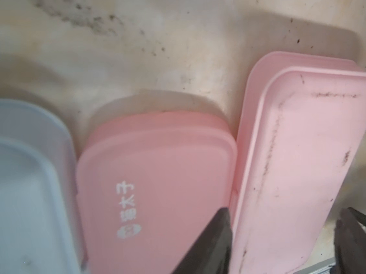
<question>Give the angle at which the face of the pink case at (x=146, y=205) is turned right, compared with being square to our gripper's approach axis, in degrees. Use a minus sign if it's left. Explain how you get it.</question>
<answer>Normal (right, down, forward): [0.09, 0.57, -0.81]
Fingers: [0.33, -0.61, 0.72]
Result: 25</answer>
